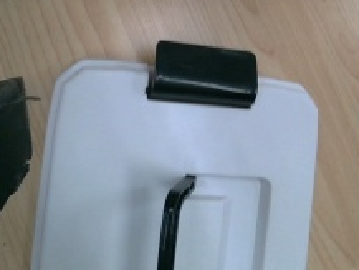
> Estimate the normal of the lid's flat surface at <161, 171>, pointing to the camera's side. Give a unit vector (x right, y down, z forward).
[0.26, 0.16, -0.95]
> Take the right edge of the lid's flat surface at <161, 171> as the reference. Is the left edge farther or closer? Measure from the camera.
Closer.
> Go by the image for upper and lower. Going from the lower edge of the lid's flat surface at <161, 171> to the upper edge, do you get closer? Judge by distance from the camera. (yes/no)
Yes.
